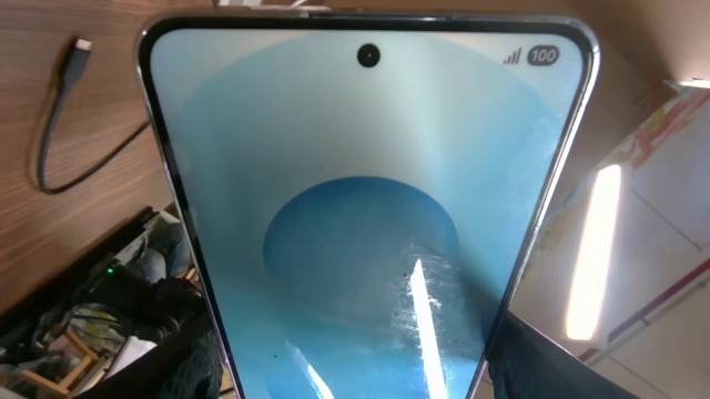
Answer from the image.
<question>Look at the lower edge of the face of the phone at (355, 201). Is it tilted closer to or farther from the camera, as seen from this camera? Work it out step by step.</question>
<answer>Normal (right, down, forward): x=-0.01, y=0.49, z=-0.87
Result: Farther.</answer>
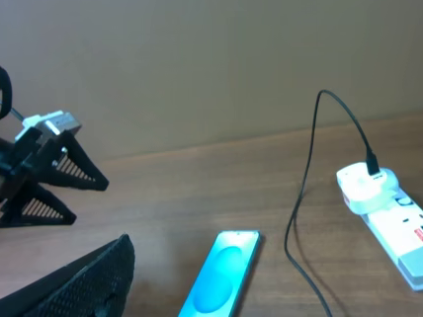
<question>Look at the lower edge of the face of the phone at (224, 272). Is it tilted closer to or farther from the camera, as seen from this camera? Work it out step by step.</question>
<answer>Normal (right, down, forward): x=-0.37, y=-0.81, z=-0.45
Result: Closer.</answer>
